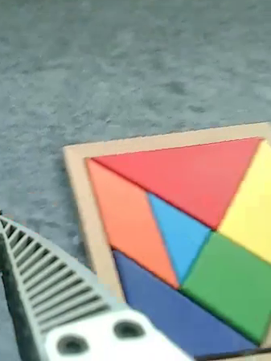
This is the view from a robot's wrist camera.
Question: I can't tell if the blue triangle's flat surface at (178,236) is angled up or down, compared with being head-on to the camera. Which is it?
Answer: up

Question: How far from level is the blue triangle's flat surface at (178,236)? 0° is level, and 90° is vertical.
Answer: 1 degree

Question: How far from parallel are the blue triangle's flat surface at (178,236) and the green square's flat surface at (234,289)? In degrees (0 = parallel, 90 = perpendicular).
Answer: 1 degree

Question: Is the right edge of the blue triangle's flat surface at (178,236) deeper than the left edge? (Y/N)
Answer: Y

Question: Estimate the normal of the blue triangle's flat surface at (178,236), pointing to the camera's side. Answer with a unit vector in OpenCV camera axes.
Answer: x=0.25, y=-0.49, z=-0.84

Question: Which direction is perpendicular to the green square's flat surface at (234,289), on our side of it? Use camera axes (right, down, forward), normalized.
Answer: x=0.27, y=-0.48, z=-0.83

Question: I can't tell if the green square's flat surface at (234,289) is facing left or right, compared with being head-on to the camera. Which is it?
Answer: right

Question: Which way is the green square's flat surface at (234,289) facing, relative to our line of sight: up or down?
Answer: up

